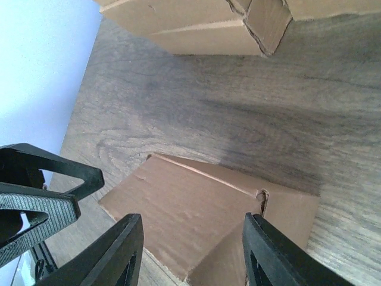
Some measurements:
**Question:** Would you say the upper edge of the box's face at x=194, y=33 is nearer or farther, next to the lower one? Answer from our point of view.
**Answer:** nearer

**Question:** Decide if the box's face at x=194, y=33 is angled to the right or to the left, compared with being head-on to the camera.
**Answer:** left

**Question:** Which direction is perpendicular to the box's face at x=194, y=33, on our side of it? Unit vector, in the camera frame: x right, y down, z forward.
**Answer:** (-0.32, 0.95, 0.05)

